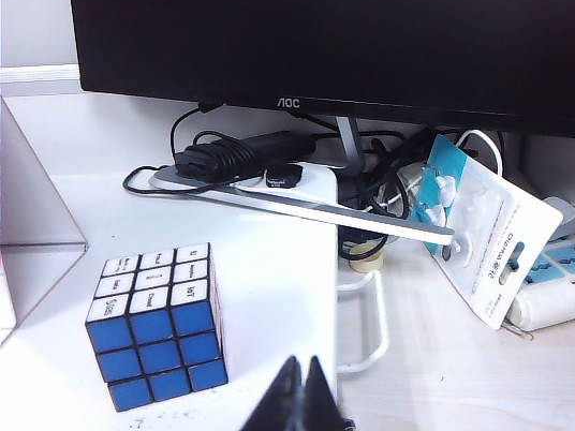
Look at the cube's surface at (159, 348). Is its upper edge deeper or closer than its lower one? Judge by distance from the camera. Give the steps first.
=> Normal (right, down, forward): (0.16, 0.42, -0.90)
Result: closer
